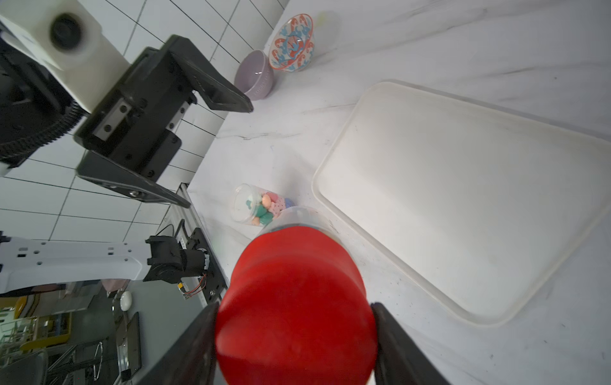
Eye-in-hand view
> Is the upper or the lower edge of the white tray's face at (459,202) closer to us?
lower
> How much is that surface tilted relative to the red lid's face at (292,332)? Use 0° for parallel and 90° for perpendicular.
32°
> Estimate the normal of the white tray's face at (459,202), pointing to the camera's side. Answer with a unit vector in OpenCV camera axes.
(-0.55, -0.21, -0.81)
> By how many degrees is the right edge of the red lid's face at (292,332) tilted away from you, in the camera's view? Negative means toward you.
-6
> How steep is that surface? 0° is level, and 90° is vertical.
32°
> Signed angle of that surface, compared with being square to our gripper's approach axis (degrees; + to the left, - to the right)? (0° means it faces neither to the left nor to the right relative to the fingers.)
6
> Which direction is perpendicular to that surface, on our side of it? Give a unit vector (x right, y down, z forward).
(-0.03, -0.15, -0.99)
